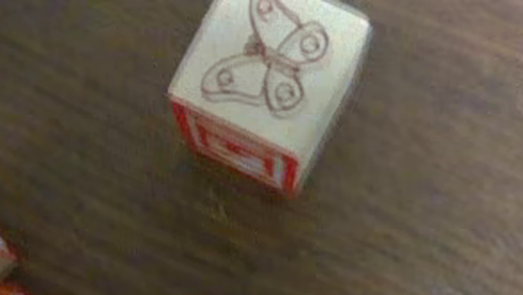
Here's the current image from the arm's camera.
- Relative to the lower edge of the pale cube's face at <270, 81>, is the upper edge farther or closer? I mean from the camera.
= farther
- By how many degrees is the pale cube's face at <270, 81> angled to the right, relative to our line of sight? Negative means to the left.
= 1
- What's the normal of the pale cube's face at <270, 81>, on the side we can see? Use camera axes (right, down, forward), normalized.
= [0.01, -0.30, -0.96]
